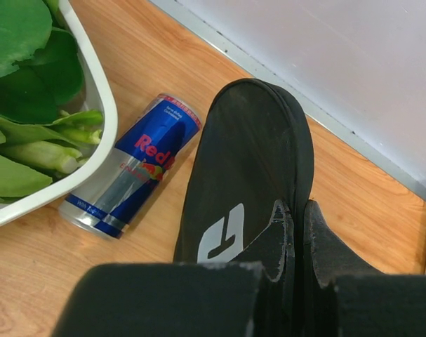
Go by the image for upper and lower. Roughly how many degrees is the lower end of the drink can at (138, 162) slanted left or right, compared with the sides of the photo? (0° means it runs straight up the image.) 38° left.
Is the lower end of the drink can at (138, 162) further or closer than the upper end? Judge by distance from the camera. Closer.
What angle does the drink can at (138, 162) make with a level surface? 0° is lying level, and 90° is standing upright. 1°.
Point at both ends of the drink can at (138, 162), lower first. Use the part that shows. (86, 230) and (184, 103)
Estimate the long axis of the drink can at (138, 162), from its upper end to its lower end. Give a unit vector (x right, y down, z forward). (-0.50, 0.81, -0.30)
